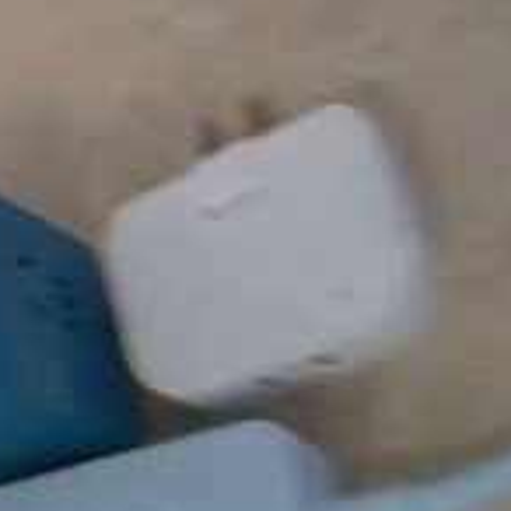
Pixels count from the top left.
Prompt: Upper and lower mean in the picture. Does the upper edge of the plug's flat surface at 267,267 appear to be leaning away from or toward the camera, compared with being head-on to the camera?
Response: away from the camera

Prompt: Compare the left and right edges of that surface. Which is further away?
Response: the left edge

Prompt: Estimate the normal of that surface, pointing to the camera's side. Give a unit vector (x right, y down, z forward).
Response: [-0.44, -0.30, -0.84]

